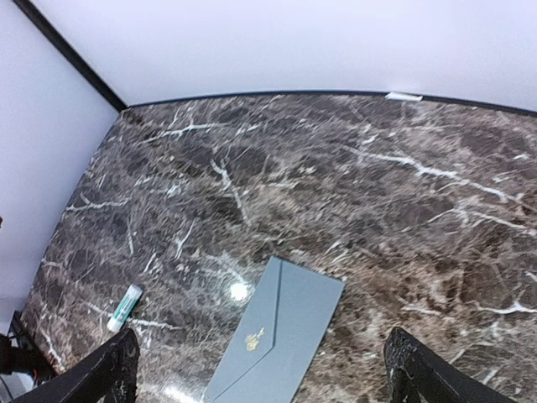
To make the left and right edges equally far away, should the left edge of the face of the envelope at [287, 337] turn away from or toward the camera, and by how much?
turn it toward the camera by 16°
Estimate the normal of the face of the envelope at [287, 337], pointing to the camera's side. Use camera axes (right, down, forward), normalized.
x=-0.34, y=-0.46, z=-0.82
